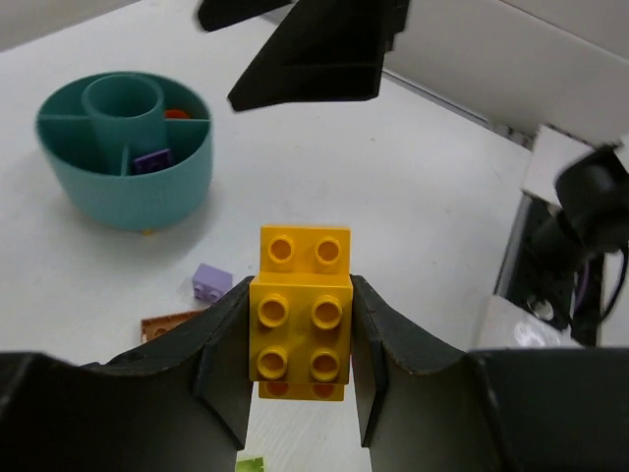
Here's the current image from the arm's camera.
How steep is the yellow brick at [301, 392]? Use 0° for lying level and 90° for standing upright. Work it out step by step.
Ends: right [344, 393]; left [259, 390]
Axis, left to right (right, down, forward): [1.00, 0.00, -0.07]
Up: [0.19, -0.58, -0.79]
Result: 14 degrees
